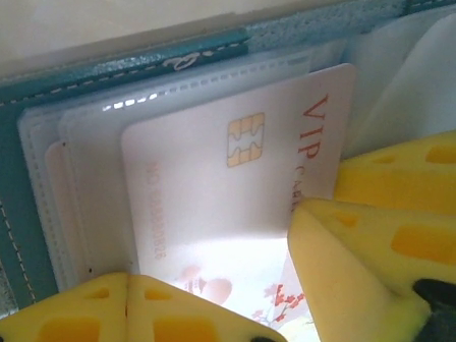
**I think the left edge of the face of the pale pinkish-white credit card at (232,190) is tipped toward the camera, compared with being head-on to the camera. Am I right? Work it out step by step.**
Normal (right, down, forward): x=0.54, y=0.47, z=-0.70
Result: yes

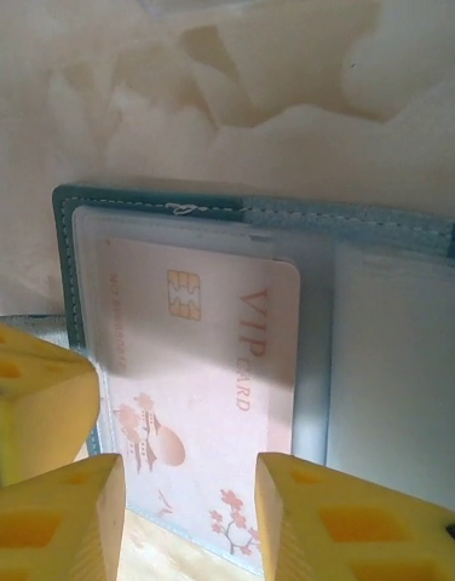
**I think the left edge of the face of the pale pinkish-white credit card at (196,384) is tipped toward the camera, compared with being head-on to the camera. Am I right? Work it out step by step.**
Normal (right, down, forward): x=-0.48, y=0.23, z=-0.85
Result: no

